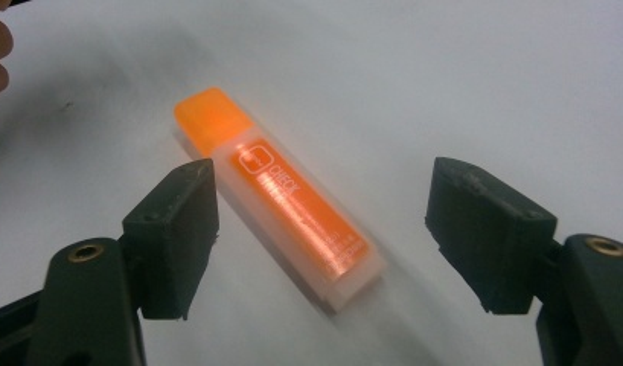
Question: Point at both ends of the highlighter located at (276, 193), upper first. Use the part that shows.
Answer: (188, 94) and (363, 291)

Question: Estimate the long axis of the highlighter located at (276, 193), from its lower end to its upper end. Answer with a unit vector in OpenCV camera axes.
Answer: x=-0.63, y=-0.64, z=0.43

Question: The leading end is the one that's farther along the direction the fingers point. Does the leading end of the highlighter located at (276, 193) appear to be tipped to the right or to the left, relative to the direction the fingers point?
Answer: Left

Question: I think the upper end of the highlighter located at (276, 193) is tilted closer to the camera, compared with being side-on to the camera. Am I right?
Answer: No

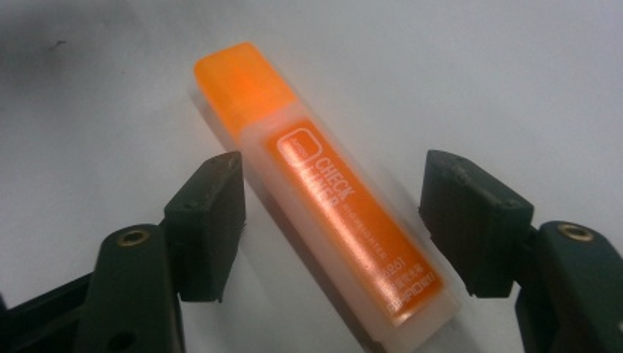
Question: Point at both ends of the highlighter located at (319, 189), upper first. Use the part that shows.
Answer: (217, 47) and (426, 339)

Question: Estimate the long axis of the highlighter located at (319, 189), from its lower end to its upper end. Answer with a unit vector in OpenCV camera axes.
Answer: x=-0.54, y=-0.76, z=0.36

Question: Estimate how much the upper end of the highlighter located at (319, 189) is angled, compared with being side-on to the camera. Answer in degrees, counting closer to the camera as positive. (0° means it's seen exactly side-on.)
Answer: -25

